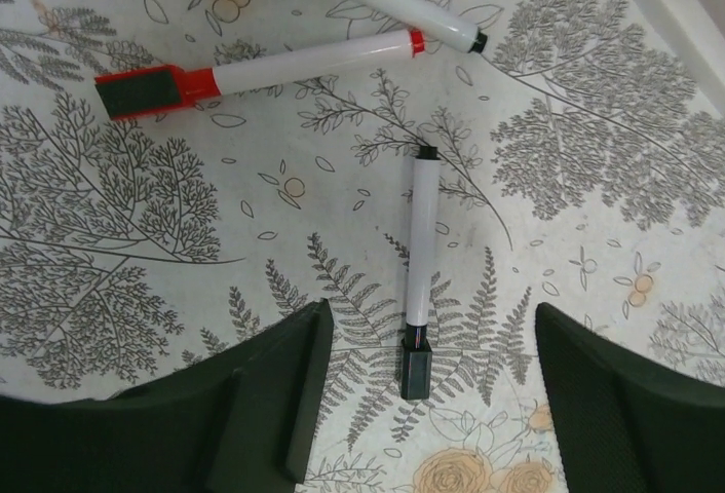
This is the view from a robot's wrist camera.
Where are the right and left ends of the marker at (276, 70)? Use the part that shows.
(423, 41) and (104, 104)
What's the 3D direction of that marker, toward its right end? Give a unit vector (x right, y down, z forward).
x=0.96, y=-0.27, z=0.04
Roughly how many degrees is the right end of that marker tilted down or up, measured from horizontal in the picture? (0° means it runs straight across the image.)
11° up
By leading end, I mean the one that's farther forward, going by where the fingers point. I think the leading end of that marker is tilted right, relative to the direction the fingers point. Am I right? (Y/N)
Y
